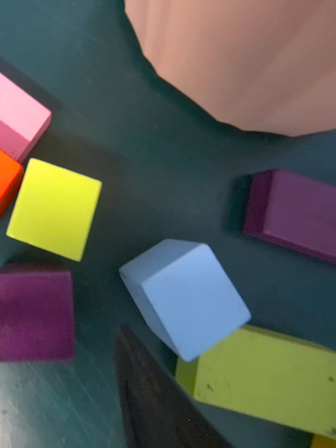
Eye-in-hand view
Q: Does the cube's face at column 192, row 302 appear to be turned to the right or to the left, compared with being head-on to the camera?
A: Right.
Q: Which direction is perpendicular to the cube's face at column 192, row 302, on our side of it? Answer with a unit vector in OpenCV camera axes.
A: (0.43, -0.05, -0.90)
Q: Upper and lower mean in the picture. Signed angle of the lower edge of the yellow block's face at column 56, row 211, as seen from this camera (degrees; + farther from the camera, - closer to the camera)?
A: -3
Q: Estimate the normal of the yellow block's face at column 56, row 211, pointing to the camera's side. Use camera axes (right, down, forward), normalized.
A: (0.43, -0.01, -0.90)
